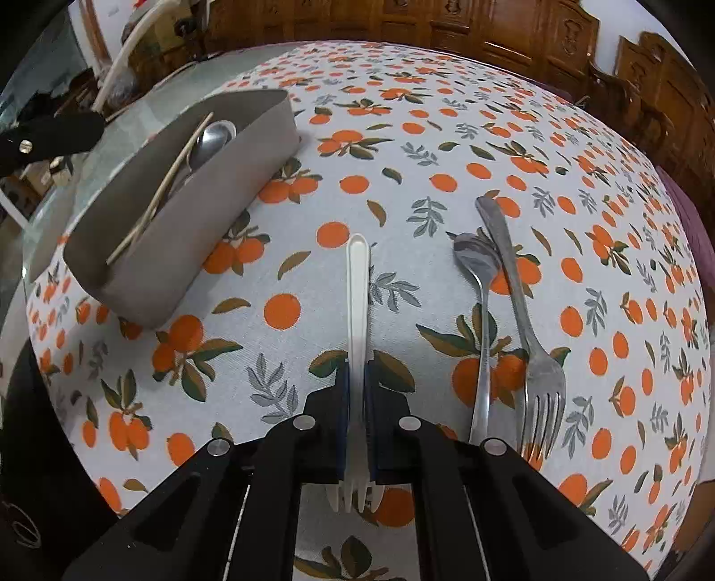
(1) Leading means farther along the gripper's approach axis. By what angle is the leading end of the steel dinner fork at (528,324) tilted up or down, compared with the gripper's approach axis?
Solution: 45 degrees up
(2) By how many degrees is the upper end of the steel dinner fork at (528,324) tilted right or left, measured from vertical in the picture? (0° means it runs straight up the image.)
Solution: 14 degrees left
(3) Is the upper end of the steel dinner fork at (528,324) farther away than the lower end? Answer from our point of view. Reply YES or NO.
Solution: YES
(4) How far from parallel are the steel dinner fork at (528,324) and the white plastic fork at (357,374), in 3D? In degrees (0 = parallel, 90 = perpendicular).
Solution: 3 degrees
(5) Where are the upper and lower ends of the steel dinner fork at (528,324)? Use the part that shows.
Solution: (482,195) and (548,458)
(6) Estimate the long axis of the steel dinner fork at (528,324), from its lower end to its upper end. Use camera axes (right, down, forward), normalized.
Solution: x=0.01, y=-0.84, z=0.54
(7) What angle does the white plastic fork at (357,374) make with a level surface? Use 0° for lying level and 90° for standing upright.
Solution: 2 degrees
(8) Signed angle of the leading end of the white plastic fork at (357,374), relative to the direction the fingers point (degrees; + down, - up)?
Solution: -48
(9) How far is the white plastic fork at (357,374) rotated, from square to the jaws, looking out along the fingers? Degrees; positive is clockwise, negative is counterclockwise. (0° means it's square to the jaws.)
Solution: 0
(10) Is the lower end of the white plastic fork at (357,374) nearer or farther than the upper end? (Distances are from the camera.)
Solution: Nearer
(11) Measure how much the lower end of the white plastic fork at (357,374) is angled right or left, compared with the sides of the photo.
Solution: 0 degrees
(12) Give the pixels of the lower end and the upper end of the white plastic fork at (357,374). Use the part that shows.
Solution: (356,512) and (357,234)
